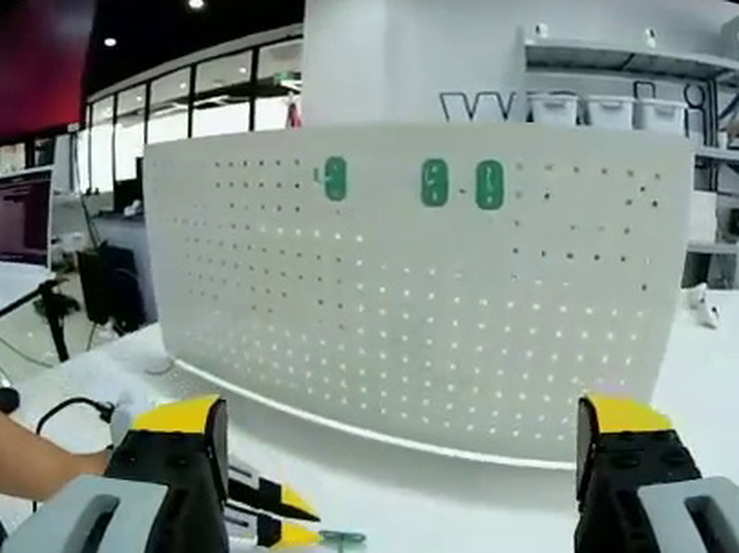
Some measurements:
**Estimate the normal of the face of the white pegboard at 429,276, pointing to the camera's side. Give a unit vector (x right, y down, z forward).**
(-0.41, 0.27, -0.87)

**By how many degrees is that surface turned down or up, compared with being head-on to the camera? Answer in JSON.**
{"direction": "down", "degrees": 17}

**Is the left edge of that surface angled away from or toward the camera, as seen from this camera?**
away

